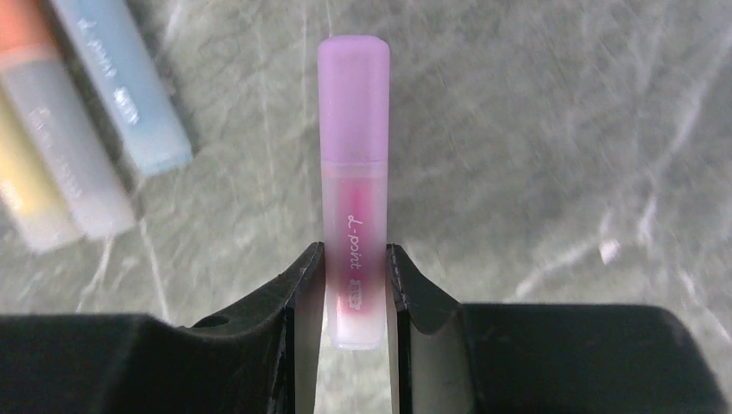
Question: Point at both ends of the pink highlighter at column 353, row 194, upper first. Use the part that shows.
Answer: column 351, row 35 and column 354, row 350

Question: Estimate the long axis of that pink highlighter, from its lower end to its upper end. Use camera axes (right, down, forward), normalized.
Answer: (0.00, -0.96, -0.27)

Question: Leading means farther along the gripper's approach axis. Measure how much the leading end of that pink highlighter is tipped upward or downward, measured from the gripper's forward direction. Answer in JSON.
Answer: {"direction": "up", "degrees": 56}

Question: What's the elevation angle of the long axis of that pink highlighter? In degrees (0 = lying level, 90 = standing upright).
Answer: 1 degree

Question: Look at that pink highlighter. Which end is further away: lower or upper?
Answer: The lower end

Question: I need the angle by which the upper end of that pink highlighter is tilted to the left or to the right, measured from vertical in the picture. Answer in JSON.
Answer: {"direction": "left", "degrees": 1}

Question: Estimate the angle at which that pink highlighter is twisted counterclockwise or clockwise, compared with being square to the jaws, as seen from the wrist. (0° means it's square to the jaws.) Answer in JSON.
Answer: {"direction": "none", "degrees": 0}

